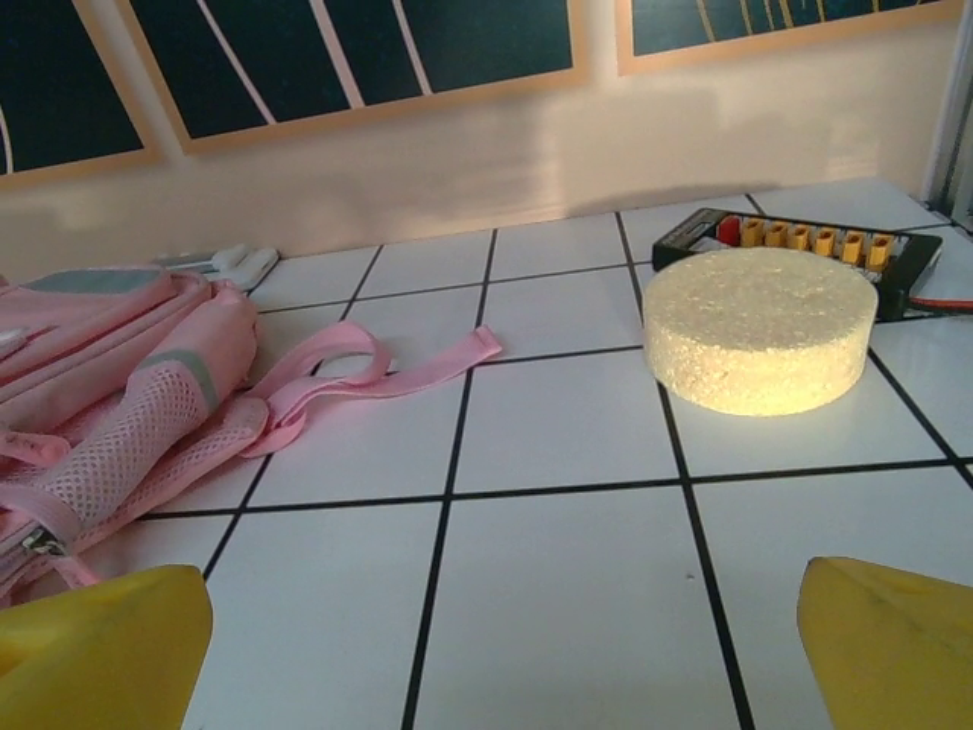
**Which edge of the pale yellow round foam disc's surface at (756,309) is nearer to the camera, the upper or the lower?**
The lower edge

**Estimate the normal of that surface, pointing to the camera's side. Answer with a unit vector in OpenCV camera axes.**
[-0.19, -0.80, -0.57]

